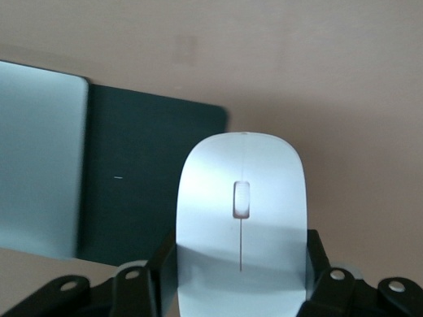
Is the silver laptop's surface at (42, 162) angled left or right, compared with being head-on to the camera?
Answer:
left
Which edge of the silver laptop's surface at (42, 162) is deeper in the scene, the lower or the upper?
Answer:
lower
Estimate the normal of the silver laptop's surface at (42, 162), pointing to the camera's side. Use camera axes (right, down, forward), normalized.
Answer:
x=-0.20, y=0.28, z=-0.94
